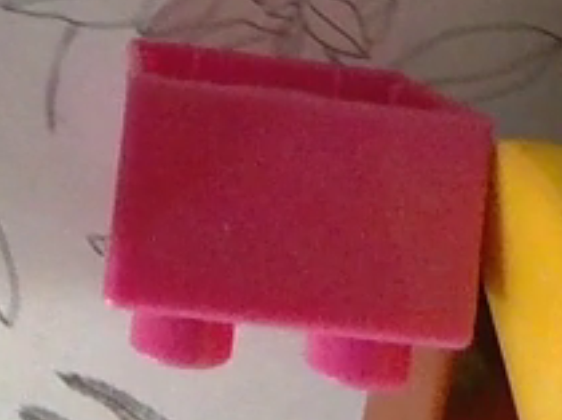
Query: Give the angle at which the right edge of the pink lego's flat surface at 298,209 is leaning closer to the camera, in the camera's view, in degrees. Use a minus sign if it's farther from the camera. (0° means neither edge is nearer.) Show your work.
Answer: Normal (right, down, forward): (0.14, 0.23, -0.96)
Result: -9
